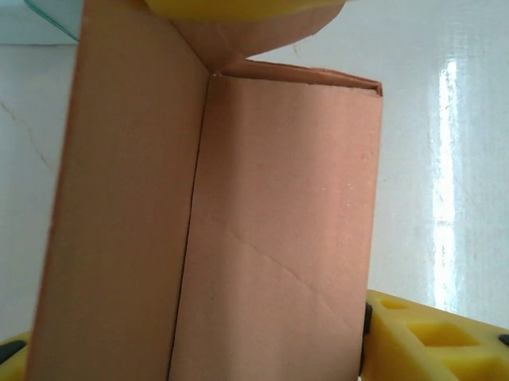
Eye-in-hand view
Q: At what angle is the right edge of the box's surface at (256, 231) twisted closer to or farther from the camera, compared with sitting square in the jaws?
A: Closer by 6 degrees
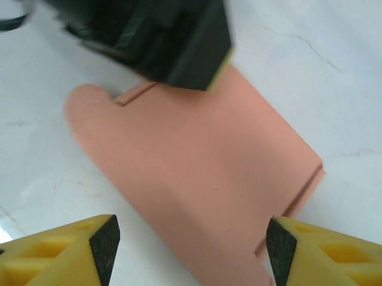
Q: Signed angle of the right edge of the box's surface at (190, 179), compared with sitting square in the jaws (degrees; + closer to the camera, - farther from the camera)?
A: -18
